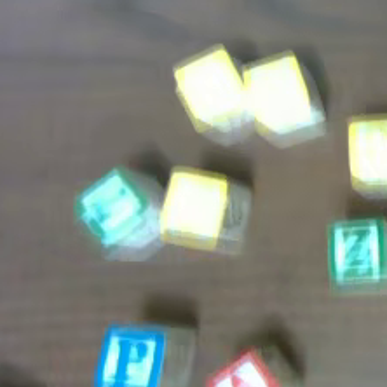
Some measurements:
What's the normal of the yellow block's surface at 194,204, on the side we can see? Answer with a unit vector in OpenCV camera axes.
[-0.46, -0.14, -0.88]
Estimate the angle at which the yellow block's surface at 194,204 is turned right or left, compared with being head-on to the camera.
28° left
